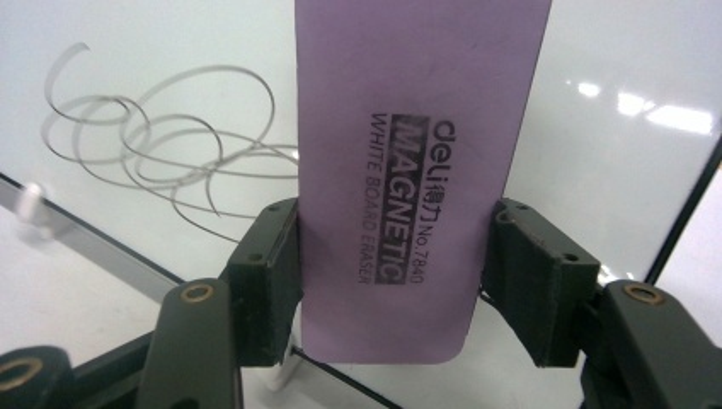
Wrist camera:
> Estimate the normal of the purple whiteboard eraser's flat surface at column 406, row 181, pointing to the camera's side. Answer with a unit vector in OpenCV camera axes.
x=0.01, y=0.31, z=-0.95
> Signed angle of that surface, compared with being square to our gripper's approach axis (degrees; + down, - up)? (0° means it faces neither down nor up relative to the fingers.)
0
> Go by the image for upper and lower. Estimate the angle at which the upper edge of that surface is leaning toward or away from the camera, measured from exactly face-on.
15° toward
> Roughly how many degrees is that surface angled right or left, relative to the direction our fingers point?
0°
